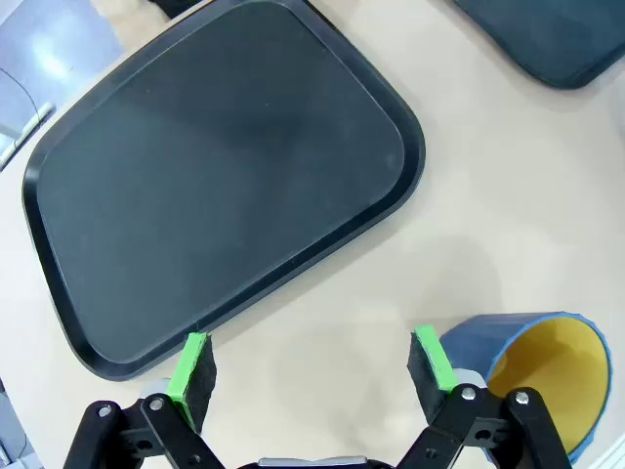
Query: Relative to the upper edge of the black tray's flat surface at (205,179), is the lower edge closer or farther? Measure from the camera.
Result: closer
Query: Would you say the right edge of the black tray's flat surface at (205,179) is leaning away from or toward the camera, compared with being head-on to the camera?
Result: toward the camera
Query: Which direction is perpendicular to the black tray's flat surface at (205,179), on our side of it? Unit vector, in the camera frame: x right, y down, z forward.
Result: (-0.10, -0.14, -0.98)
